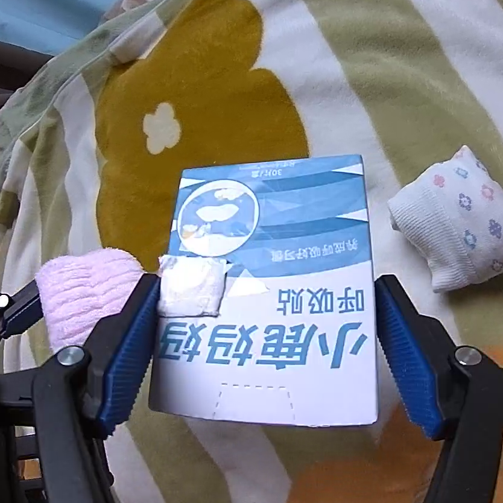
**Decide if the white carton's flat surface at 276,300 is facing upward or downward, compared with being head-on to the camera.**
Up.

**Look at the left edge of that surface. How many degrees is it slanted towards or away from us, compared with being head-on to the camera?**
9 deg away.

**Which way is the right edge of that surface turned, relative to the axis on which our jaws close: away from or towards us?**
Towards.

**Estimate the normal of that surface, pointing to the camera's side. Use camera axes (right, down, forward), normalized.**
(-0.21, -0.37, -0.90)

